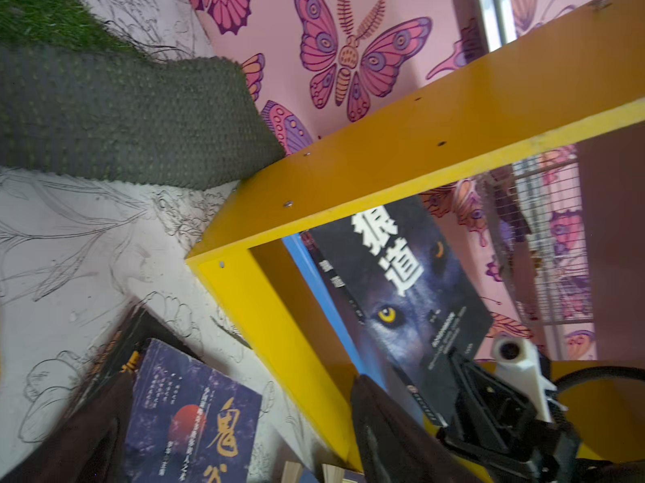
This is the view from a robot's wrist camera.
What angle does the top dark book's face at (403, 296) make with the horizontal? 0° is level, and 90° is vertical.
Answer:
30°.
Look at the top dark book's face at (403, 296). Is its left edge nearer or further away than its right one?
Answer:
Nearer.
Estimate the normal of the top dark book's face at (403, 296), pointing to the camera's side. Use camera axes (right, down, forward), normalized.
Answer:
(0.62, -0.19, -0.76)
